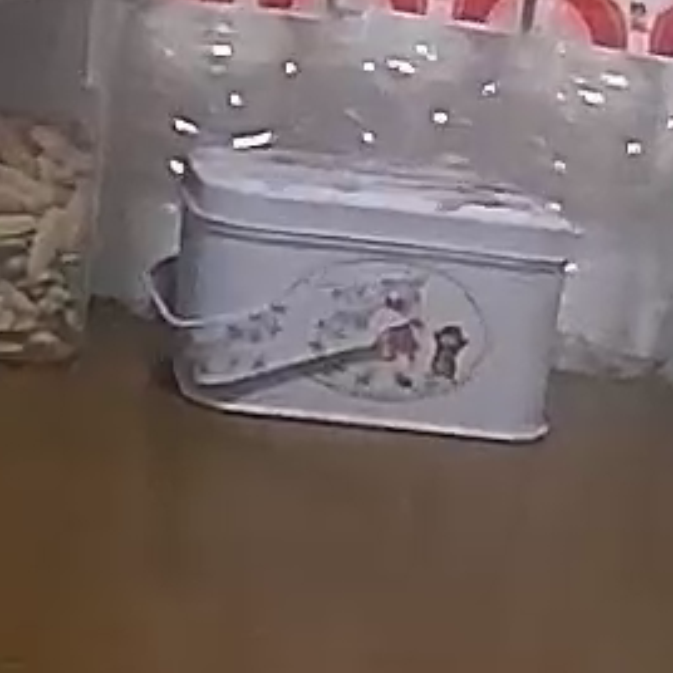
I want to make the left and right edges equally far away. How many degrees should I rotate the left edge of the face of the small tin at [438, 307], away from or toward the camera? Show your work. Normal (right, down, forward): x=0.19, y=0.21, z=-0.96
Result: Turn it 14 degrees away from the camera.
